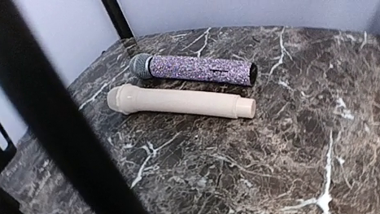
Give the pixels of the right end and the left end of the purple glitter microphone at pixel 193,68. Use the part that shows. 256,75 and 129,66
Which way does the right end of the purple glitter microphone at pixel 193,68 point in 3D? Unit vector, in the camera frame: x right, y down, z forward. (0.84, 0.14, -0.53)
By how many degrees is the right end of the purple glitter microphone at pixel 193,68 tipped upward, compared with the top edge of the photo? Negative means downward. -4
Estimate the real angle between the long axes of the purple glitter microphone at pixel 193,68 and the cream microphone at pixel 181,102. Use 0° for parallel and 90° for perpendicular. 7 deg
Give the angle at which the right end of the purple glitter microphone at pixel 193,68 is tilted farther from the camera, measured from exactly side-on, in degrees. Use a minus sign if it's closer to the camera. -34
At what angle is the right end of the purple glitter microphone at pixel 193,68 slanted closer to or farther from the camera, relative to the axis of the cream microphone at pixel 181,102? 7 deg closer
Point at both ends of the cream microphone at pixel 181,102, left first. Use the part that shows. 107,99 and 255,109
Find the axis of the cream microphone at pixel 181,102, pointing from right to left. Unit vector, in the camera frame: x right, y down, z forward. (-0.89, -0.07, 0.44)
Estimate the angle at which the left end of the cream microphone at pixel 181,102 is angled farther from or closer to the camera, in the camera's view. 30 deg farther
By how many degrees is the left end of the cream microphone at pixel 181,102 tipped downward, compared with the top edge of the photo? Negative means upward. -4
